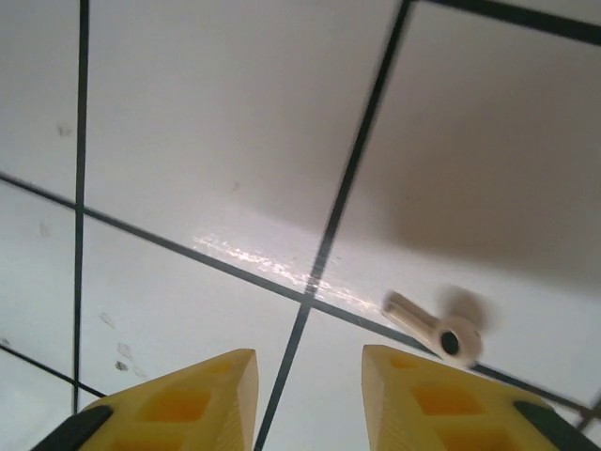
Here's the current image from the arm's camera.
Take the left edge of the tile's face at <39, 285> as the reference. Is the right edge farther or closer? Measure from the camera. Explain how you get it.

Normal (right, down, forward): (-0.27, 0.33, -0.91)
Result: Closer

